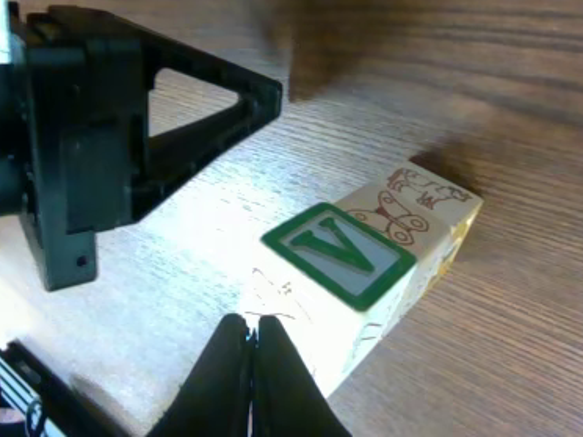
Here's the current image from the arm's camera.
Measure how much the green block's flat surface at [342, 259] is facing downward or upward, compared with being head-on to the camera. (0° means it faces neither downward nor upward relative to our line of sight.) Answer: Upward by 50°
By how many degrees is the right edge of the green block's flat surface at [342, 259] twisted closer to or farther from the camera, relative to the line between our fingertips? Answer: Farther from the camera by 11°
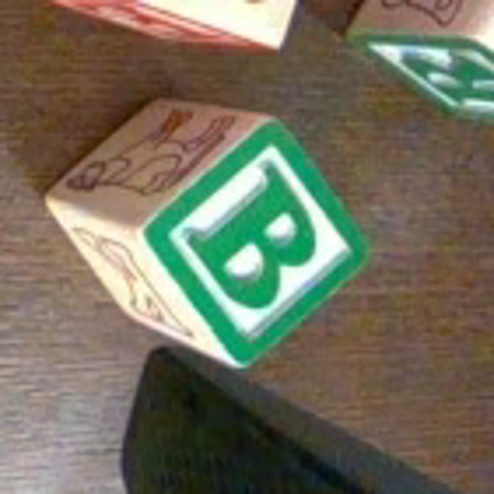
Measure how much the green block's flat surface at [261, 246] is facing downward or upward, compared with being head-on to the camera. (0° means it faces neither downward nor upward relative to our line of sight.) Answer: Downward by 14°
